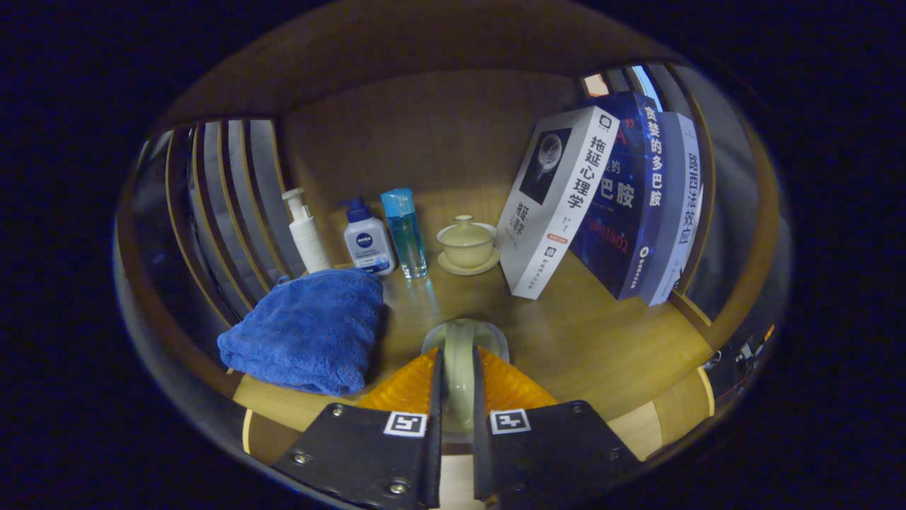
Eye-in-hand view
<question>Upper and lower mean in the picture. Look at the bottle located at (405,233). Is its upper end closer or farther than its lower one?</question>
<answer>Closer</answer>
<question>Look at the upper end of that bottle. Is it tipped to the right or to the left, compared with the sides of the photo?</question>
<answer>Left</answer>
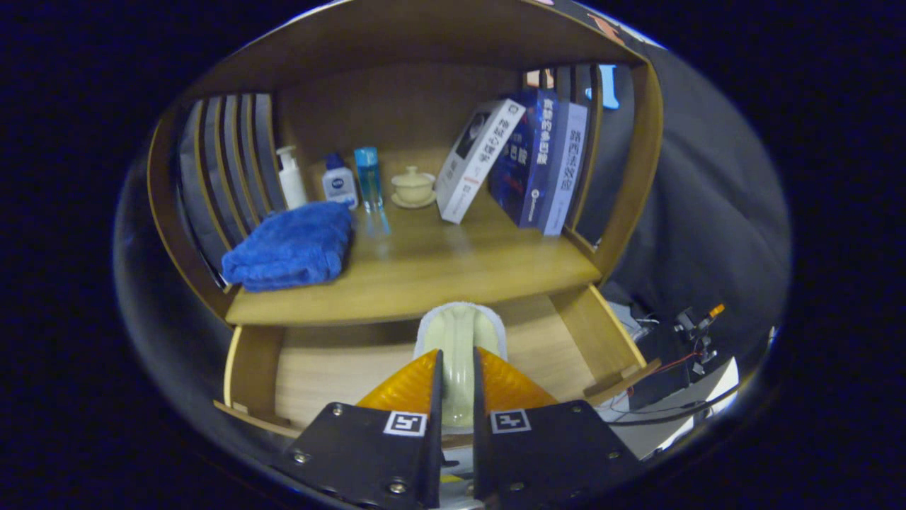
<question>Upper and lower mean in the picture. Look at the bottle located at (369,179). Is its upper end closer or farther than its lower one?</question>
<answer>Closer</answer>
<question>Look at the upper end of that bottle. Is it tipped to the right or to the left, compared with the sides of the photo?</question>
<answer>Left</answer>
